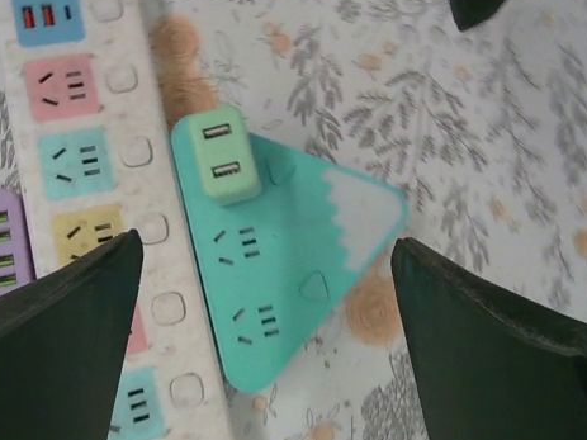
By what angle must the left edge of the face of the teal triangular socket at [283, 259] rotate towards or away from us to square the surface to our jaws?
turn it away from us by 2°
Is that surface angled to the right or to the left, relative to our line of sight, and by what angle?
right by 3°
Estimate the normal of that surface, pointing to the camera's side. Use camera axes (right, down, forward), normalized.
[0.07, -0.04, -1.00]
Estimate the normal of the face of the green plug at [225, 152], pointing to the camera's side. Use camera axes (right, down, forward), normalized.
[0.09, -0.05, -0.99]
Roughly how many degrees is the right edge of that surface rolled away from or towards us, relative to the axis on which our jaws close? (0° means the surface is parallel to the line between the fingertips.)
away by 3°
